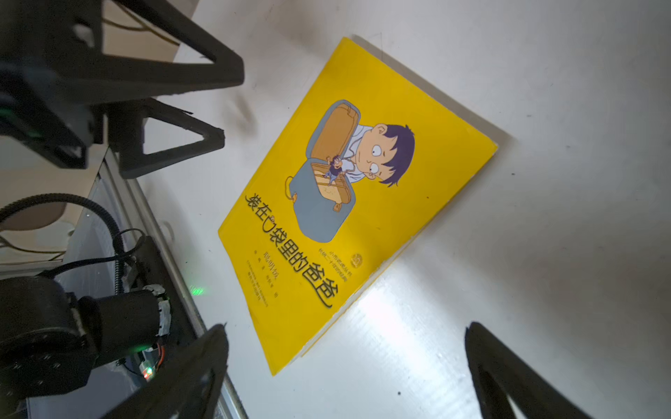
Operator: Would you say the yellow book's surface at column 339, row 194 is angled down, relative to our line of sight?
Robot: no
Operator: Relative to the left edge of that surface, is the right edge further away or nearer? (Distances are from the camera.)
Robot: nearer
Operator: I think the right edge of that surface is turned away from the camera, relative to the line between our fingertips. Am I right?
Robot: no
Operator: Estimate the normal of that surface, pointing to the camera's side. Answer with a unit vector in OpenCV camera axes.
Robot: [-0.48, -0.10, -0.87]
